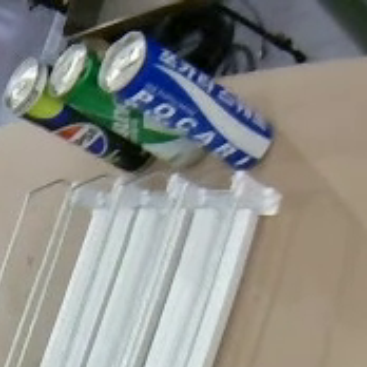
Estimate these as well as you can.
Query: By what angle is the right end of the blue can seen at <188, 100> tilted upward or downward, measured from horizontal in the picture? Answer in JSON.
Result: {"direction": "down", "degrees": 35}
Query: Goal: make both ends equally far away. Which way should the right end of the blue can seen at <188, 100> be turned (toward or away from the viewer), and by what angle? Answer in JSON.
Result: {"turn": "toward", "degrees": 30}
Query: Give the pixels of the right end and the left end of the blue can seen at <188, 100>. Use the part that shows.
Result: <264, 155> and <110, 49>
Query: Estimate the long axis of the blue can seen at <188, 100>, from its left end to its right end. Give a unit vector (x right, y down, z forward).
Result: [0.71, 0.45, 0.54]
